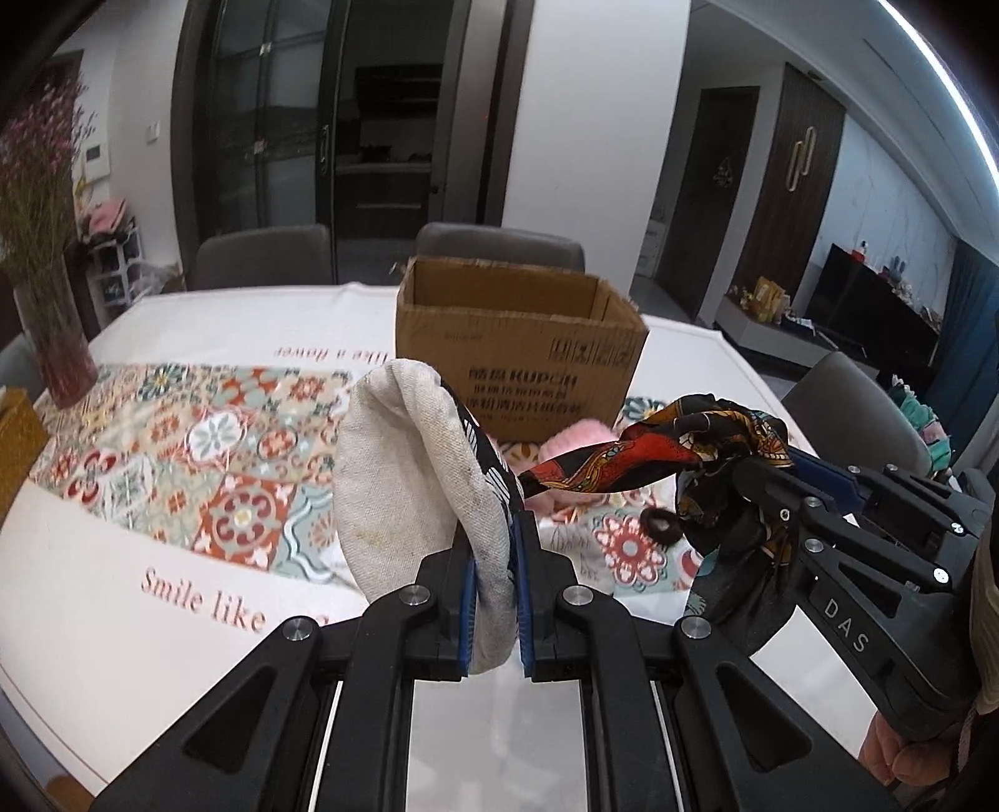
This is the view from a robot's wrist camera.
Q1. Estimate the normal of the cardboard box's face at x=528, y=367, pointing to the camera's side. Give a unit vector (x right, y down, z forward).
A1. x=0.08, y=0.64, z=-0.77

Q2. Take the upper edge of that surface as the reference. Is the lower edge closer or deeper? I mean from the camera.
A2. deeper

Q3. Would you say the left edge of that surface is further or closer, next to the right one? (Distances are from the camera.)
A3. closer

